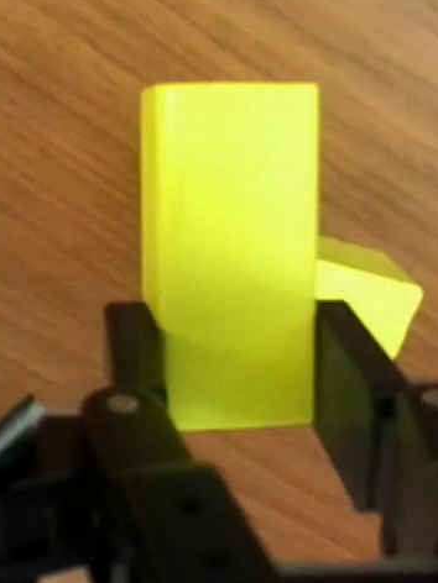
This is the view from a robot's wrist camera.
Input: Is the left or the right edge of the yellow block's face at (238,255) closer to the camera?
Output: left
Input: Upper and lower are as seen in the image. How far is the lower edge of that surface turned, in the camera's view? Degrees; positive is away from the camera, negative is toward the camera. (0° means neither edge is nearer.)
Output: 8
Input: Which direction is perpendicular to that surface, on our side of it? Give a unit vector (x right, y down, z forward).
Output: [0.20, 0.17, -0.97]
